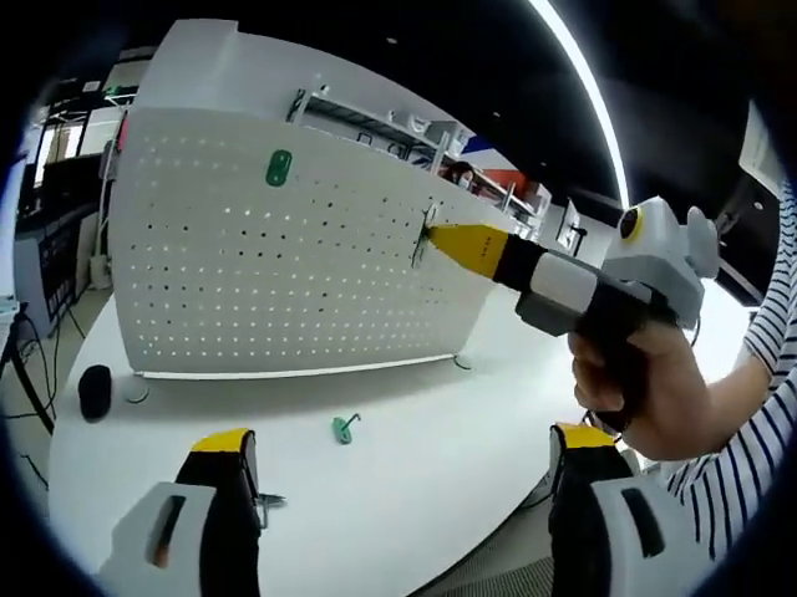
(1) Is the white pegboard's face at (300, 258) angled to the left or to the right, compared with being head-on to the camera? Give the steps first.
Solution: Normal (right, down, forward): (0.52, 0.45, -0.72)
Result: Right.
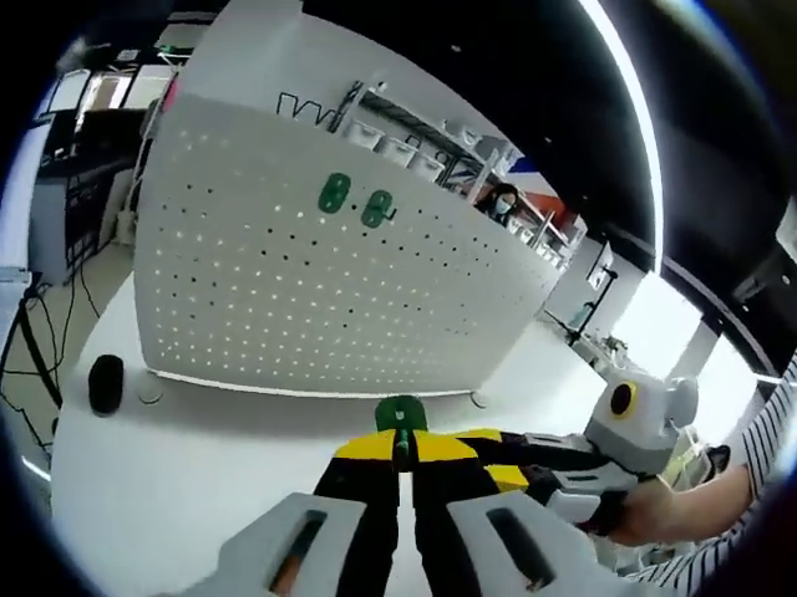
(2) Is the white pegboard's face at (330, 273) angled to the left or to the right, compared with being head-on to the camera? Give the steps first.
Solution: Normal (right, down, forward): (0.38, 0.53, -0.76)
Result: Right.
